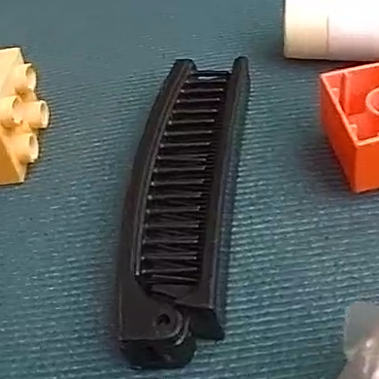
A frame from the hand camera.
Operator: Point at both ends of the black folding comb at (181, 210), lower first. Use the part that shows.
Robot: (162, 372) and (210, 50)
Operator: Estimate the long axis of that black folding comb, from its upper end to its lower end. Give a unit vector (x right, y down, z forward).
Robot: [-0.11, 0.75, -0.65]
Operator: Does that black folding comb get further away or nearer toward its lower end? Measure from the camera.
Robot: Nearer
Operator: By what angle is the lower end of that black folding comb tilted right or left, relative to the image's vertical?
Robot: 9 deg left
